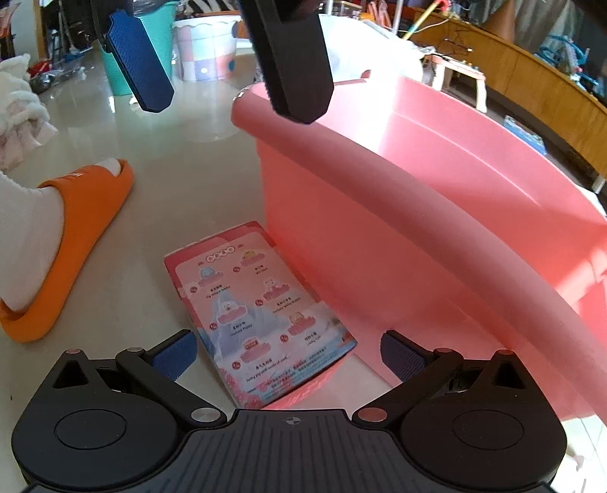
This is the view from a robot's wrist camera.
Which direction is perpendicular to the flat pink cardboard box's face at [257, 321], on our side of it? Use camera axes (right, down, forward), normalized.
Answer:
x=0.07, y=-0.64, z=-0.77
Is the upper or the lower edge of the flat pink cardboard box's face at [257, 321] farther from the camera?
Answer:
The upper edge
